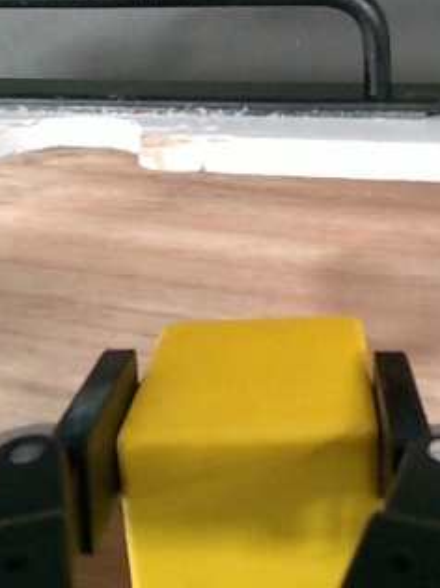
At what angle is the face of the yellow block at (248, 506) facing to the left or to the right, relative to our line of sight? Right by 3°.
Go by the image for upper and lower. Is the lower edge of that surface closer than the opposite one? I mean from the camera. No.
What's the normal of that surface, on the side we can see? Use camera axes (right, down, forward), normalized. x=0.00, y=0.46, z=-0.89
